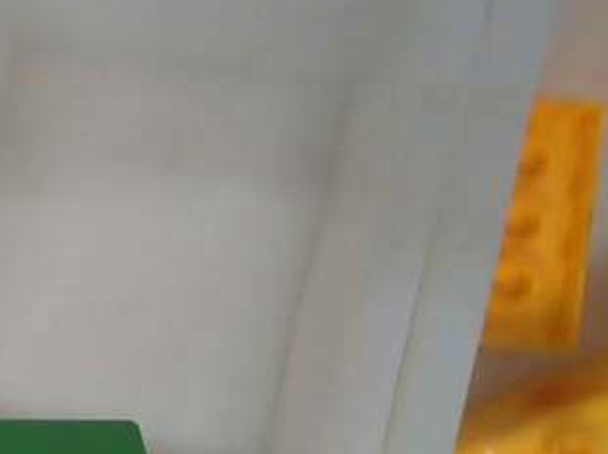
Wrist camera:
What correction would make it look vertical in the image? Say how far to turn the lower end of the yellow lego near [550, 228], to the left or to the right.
turn it 8 degrees right

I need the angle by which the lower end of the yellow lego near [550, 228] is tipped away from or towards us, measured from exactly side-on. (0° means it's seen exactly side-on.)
1 degree away

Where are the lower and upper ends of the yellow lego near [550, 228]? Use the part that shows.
[532, 353] and [569, 97]

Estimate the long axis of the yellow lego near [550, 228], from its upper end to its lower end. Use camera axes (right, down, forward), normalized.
[-0.07, 1.00, 0.02]

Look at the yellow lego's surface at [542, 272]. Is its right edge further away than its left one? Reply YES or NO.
YES

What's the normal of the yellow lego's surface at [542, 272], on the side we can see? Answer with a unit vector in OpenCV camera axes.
[0.23, 0.06, -0.97]

